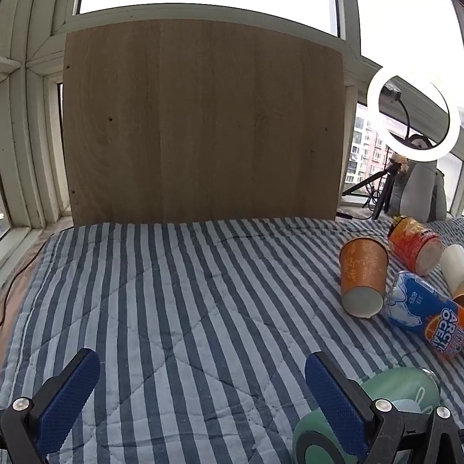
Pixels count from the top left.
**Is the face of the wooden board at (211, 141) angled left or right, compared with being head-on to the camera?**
right

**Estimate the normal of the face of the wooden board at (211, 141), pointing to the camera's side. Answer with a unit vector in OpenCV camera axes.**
(0.27, 0.33, -0.90)

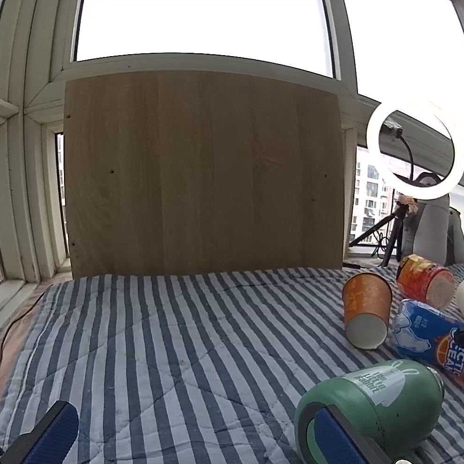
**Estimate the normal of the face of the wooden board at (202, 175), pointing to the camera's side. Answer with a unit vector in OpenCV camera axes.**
(0.27, 0.06, -0.96)

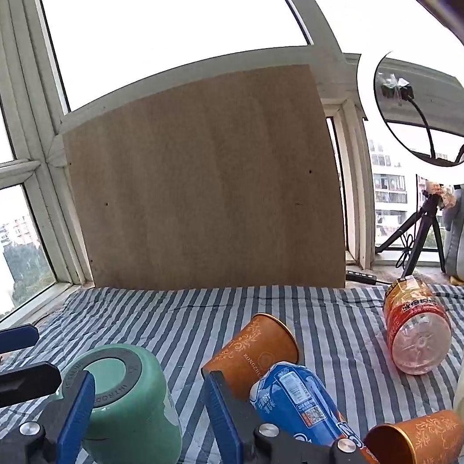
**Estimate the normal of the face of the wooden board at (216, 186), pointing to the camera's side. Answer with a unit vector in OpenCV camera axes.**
(-0.19, 0.14, -0.97)

